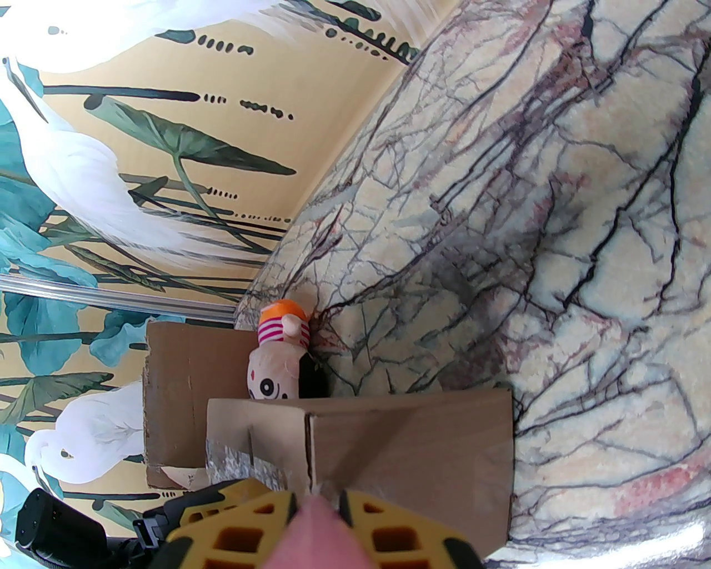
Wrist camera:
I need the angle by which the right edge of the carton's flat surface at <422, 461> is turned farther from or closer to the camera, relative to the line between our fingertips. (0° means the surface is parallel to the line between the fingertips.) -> 28° farther from the camera
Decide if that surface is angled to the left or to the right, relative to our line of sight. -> to the right
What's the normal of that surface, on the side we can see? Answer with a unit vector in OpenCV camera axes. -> x=0.55, y=-0.21, z=-0.81
